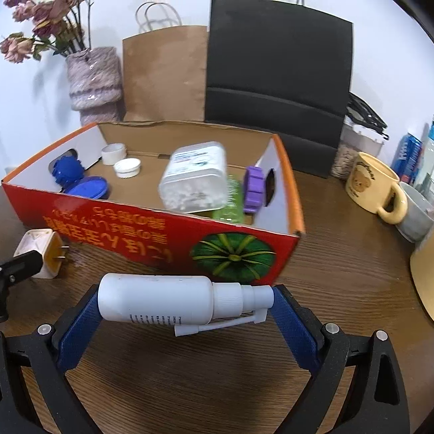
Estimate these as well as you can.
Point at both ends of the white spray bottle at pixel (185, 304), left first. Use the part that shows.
(97, 295) and (273, 303)
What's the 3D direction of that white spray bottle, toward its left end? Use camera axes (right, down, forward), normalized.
x=-0.96, y=-0.11, z=-0.26
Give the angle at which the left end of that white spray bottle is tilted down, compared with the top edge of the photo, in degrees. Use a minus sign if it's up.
-3
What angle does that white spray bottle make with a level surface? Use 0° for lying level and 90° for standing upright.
9 degrees.
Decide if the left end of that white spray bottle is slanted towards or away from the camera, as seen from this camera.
Towards.
